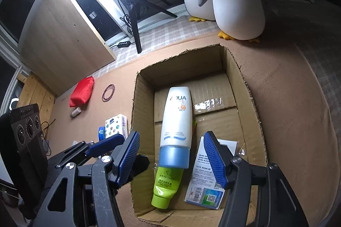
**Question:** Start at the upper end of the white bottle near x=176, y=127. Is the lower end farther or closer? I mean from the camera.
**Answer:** closer

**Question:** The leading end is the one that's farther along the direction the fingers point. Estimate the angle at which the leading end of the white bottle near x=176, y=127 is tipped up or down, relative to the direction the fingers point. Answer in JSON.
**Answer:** {"direction": "up", "degrees": 40}

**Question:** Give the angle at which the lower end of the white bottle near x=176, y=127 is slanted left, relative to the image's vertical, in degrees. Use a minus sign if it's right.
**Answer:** 5

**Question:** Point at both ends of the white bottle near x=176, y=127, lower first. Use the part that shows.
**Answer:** x=172, y=167 and x=179, y=86

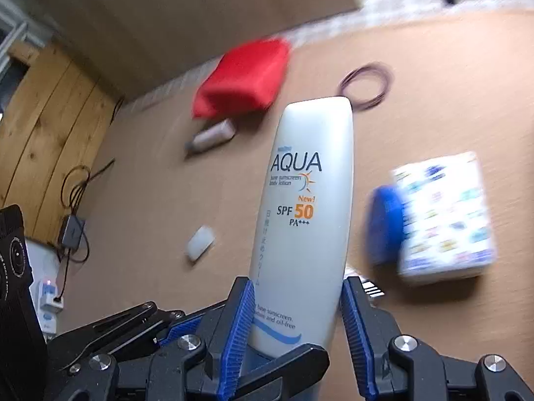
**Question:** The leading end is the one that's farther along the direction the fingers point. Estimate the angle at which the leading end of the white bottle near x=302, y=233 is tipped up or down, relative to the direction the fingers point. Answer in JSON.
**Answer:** {"direction": "up", "degrees": 68}

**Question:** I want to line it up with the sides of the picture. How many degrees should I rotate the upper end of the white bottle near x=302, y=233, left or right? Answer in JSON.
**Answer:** {"turn": "left", "degrees": 6}

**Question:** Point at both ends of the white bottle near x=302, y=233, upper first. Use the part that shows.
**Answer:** x=317, y=94 and x=286, y=372

